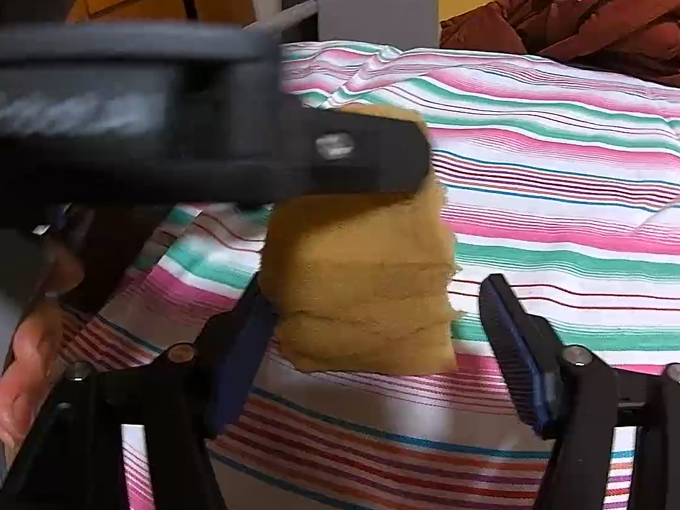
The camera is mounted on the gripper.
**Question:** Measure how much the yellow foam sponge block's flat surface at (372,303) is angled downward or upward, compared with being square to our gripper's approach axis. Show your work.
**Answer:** Normal (right, down, forward): x=0.11, y=0.55, z=-0.83
Fingers: x=0.09, y=-0.45, z=0.89
Result: Downward by 7 degrees.

